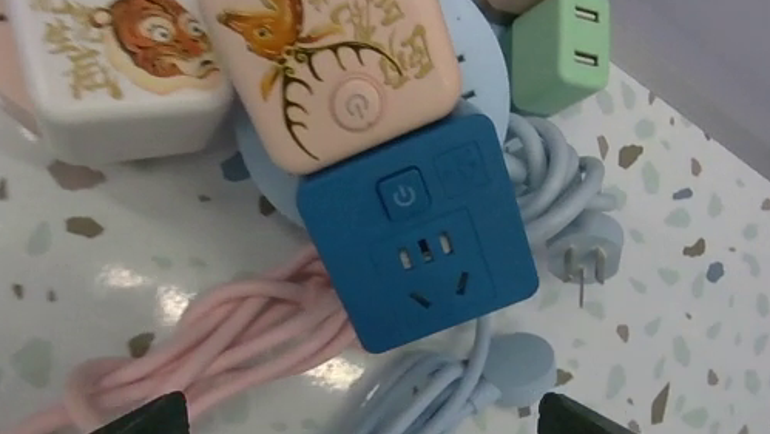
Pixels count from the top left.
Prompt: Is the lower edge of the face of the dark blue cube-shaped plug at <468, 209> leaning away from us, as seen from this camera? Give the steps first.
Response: Normal (right, down, forward): [0.09, 0.28, -0.96]
Result: yep

